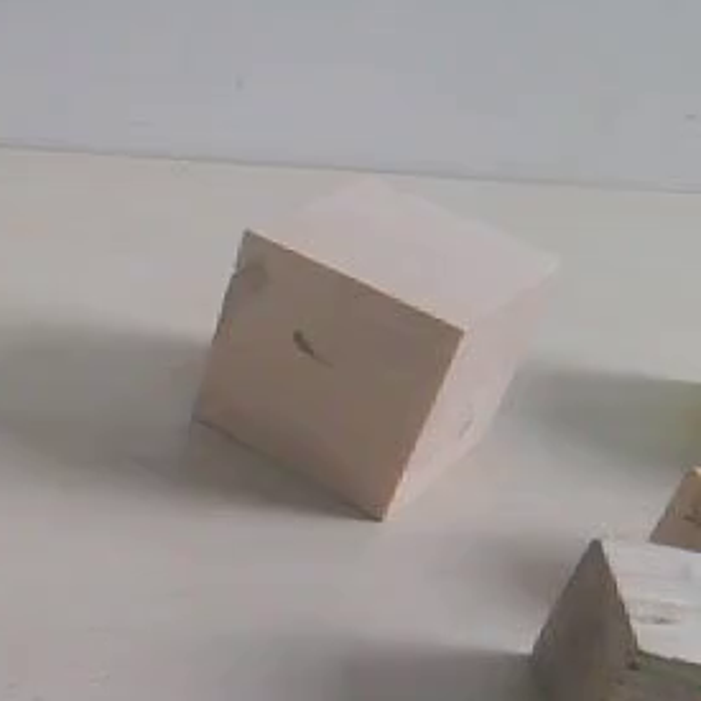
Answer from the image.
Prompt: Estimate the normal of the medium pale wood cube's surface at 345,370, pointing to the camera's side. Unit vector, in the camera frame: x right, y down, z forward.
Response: x=-0.49, y=0.30, z=-0.82

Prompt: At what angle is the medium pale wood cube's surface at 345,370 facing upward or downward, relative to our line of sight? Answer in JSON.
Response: {"direction": "down", "degrees": 21}

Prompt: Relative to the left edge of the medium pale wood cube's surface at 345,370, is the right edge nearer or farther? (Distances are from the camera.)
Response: nearer

